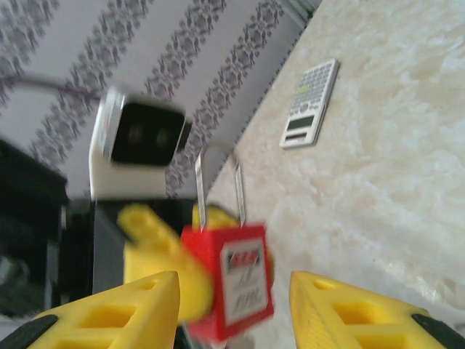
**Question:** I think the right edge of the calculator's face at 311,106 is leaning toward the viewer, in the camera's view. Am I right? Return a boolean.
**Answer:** true

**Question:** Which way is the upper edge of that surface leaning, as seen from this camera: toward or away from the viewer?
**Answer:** away

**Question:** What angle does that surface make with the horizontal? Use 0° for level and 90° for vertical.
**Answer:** 1°

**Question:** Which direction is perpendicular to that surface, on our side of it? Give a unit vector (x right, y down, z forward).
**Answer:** (-0.76, -0.41, -0.50)

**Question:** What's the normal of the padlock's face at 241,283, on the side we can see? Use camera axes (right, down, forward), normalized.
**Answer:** (0.71, -0.15, -0.69)

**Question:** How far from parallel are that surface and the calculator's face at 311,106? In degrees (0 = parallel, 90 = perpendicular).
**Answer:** 82°

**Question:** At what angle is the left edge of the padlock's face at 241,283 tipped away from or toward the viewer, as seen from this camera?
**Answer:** toward by 47°

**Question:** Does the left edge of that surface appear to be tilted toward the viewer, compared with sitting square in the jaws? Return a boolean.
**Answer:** true

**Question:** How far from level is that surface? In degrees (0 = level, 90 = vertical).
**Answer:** 82°

